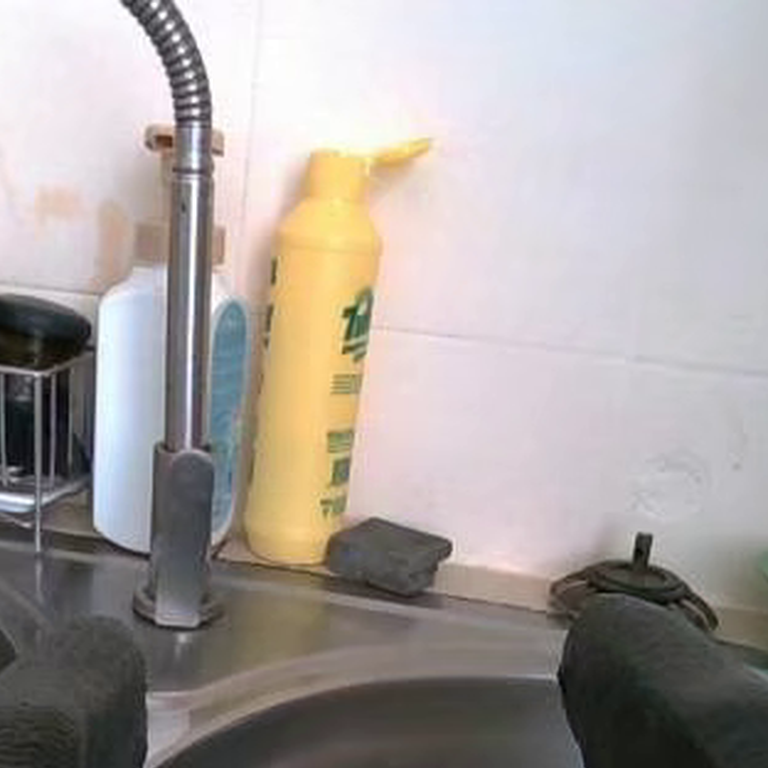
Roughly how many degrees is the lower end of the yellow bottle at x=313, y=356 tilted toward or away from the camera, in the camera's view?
away from the camera by 5°
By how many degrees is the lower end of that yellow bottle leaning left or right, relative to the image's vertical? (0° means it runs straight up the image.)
left by 7°
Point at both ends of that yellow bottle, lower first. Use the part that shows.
x=287, y=563 and x=341, y=130
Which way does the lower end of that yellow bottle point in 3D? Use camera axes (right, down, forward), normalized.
(-0.14, 0.98, 0.11)
